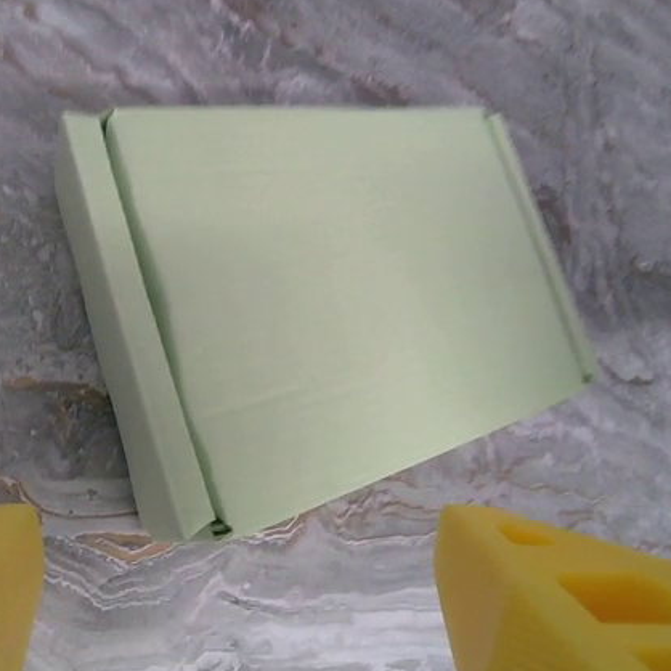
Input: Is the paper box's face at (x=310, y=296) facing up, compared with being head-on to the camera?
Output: Yes.
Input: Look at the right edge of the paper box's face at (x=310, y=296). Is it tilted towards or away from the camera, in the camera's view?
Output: Away.
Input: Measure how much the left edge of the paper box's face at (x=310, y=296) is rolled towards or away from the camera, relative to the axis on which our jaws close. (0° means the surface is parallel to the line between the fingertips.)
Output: 28 degrees towards.
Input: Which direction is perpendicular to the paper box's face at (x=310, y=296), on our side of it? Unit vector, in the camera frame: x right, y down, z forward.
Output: [0.59, -0.24, -0.77]
